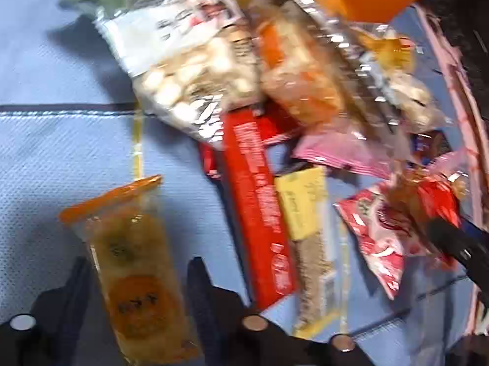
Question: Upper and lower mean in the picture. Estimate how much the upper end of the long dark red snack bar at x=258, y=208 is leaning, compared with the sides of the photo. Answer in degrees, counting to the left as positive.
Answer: 13

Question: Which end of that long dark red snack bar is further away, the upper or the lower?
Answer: Lower.

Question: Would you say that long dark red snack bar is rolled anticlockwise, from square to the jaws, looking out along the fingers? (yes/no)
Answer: Yes.

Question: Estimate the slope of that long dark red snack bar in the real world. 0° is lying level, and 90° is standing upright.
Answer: 11 degrees.

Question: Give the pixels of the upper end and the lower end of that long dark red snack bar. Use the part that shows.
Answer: x=232, y=111 and x=276, y=307

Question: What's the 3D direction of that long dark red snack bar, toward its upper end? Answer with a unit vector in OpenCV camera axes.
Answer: x=-0.25, y=-0.96, z=-0.11

